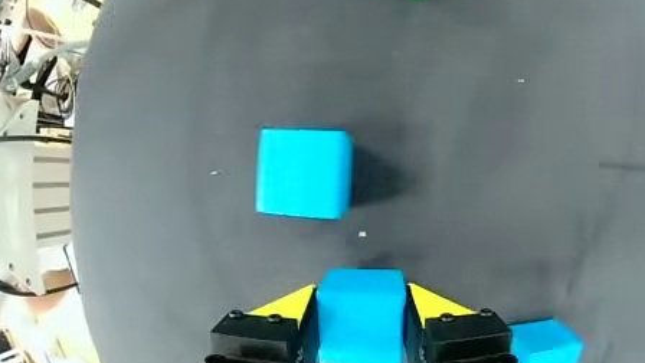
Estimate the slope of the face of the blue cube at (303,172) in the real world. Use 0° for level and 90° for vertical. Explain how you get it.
Normal (right, down, forward): x=-0.22, y=0.04, z=-0.98
Up: x=-0.21, y=0.02, z=-0.98
Result: 1 degree
